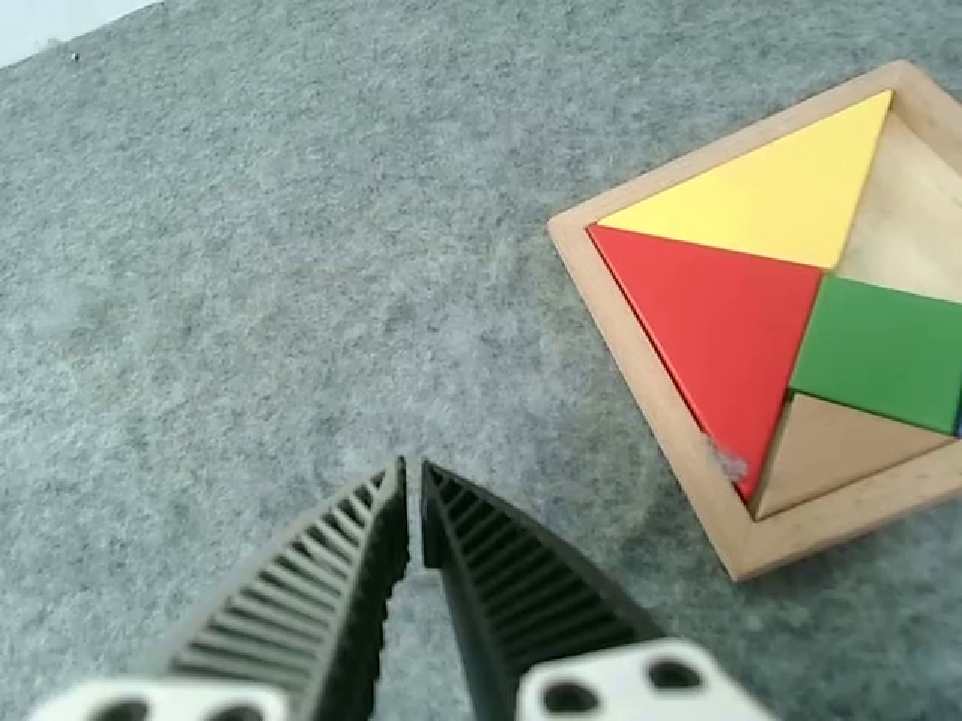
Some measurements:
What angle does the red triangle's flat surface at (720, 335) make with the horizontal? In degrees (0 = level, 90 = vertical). 0°.
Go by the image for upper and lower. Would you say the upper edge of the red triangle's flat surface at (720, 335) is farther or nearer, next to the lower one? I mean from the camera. Farther.
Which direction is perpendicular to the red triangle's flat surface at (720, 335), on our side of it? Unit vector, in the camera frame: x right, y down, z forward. x=-0.29, y=-0.47, z=-0.84
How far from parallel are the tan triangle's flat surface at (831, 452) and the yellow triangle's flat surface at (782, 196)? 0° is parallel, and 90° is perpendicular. 2°.
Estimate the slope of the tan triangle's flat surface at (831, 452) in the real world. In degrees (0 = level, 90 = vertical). 2°.
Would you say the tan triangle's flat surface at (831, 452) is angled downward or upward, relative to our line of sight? Upward.
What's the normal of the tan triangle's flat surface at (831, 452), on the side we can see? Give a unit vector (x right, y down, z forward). x=-0.27, y=-0.45, z=-0.85
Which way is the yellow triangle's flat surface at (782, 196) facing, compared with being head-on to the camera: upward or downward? Upward.
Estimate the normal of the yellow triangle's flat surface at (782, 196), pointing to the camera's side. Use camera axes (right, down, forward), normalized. x=-0.28, y=-0.48, z=-0.83
